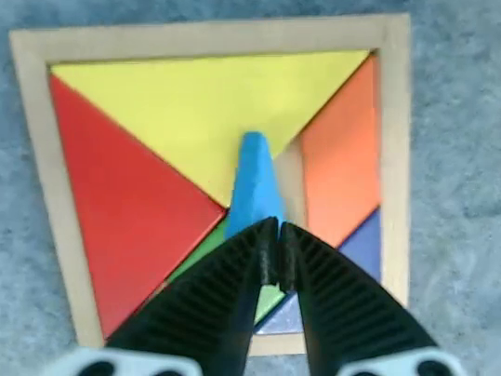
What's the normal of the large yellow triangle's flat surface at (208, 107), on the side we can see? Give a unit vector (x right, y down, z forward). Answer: x=-0.09, y=0.31, z=-0.95
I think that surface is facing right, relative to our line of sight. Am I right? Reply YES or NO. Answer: NO
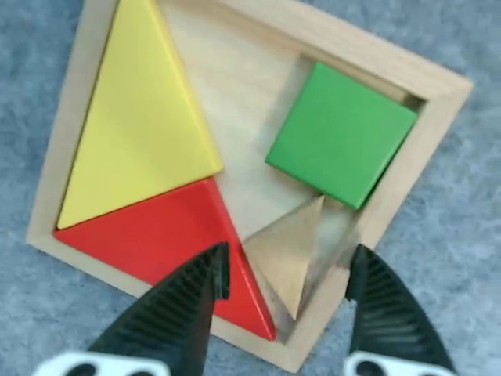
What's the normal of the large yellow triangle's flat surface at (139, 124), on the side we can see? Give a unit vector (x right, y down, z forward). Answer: x=-0.19, y=0.24, z=-0.95
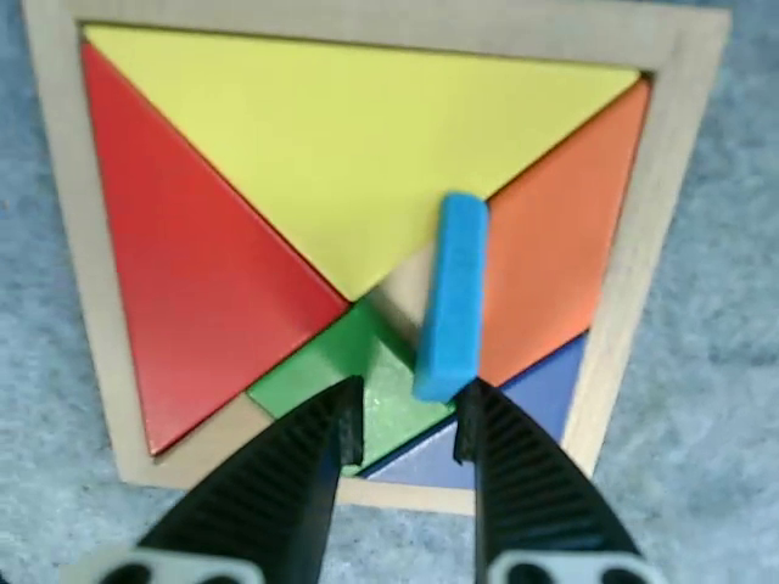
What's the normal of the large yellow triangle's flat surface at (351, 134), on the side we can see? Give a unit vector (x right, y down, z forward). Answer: x=-0.06, y=0.43, z=-0.90
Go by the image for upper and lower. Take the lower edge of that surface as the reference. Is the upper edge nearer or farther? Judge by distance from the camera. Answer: Nearer
